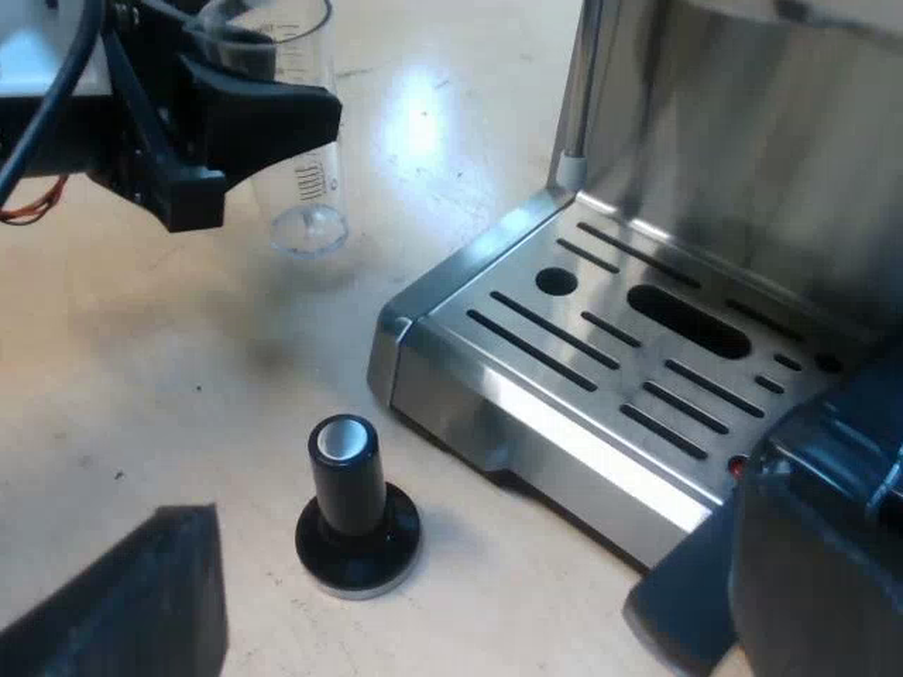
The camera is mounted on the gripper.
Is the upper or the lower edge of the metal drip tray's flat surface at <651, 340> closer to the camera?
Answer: Lower.
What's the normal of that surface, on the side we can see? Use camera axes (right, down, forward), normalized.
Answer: (0.00, -0.69, -0.73)
